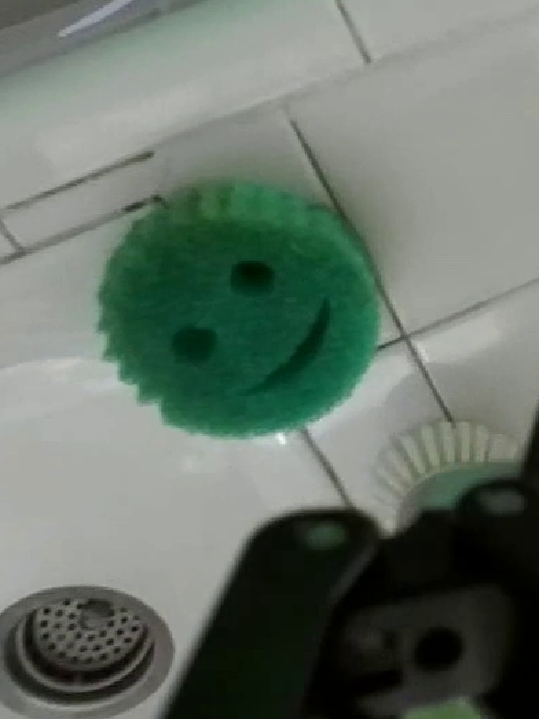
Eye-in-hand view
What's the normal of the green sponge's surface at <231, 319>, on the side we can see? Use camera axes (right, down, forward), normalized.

x=-0.01, y=0.43, z=-0.90

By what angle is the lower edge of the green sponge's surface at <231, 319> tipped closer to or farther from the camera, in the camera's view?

farther by 23°

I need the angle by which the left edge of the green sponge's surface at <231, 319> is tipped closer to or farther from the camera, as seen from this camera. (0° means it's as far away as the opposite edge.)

farther by 3°

